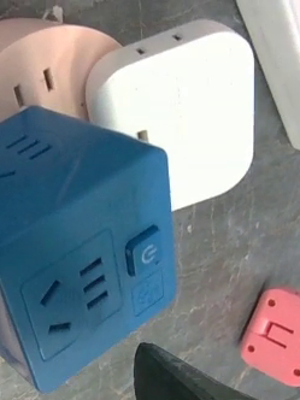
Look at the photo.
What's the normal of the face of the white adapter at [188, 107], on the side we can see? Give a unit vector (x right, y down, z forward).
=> x=0.40, y=0.49, z=-0.78
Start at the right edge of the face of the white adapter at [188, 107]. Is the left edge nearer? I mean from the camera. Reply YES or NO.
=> YES
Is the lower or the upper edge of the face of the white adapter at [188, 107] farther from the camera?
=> the lower edge
